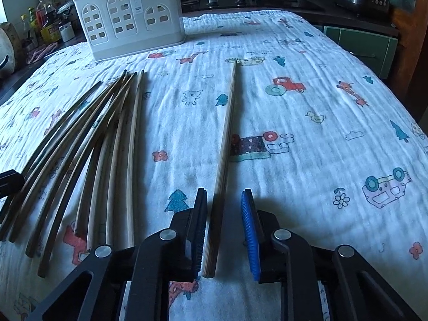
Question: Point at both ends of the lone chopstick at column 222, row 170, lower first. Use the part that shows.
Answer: column 208, row 278 and column 235, row 60

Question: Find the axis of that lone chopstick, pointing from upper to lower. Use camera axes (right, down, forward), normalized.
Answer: [-0.12, 0.78, -0.61]

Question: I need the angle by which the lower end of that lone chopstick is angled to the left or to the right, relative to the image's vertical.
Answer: 7° left

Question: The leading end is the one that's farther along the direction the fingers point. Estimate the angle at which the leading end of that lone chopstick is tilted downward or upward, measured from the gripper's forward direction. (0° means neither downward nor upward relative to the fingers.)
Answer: 32° up

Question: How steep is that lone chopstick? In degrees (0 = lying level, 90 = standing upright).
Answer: 0°

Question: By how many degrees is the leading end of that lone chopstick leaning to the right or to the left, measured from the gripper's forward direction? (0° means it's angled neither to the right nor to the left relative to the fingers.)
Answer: 7° right

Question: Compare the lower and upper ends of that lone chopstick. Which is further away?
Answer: Upper

